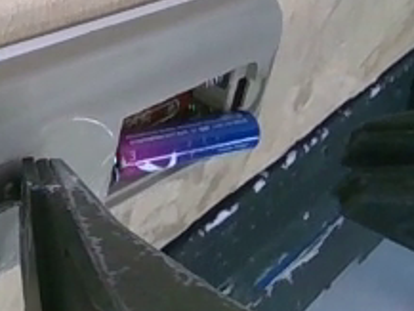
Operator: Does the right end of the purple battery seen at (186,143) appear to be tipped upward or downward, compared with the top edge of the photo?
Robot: upward
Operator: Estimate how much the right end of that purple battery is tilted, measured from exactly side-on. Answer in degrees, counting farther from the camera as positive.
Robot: 47
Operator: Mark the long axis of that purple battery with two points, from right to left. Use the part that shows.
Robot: (258,126) and (116,158)
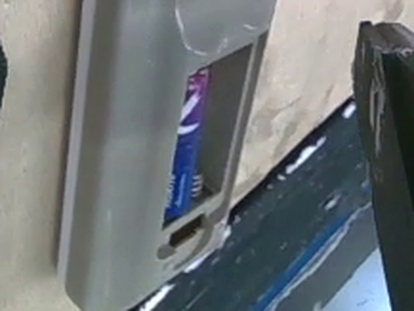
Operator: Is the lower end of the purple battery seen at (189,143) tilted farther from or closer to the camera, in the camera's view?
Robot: farther from the camera
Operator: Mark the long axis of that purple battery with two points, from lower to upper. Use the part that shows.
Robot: (179,221) and (198,68)
